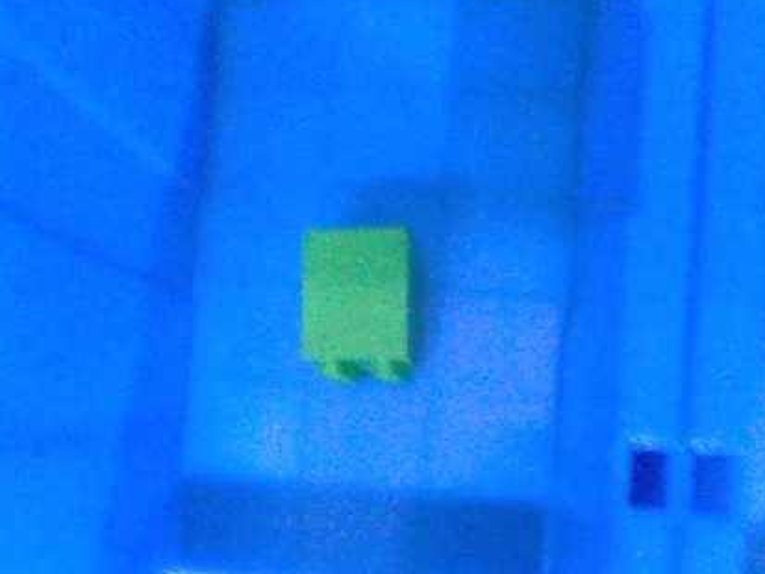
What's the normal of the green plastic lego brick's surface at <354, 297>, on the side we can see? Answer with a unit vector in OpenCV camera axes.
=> [-0.15, -0.26, -0.95]
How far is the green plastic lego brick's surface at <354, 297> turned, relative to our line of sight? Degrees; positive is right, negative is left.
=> -11
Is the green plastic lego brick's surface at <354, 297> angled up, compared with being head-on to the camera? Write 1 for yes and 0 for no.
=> 1
